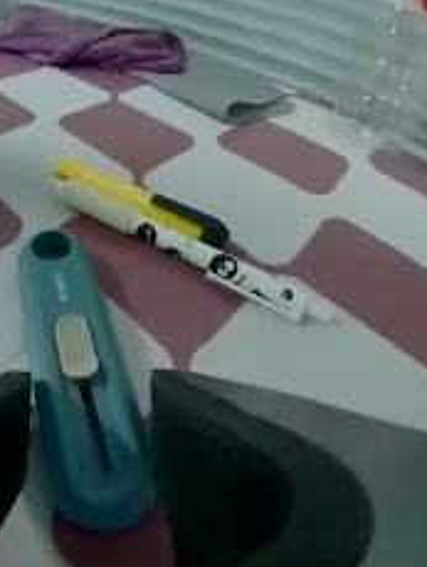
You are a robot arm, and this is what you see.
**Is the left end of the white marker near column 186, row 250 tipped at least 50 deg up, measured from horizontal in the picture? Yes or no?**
no

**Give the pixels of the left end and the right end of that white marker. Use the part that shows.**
column 52, row 182 and column 330, row 322

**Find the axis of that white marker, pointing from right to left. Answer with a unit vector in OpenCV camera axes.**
[-0.89, -0.46, 0.06]

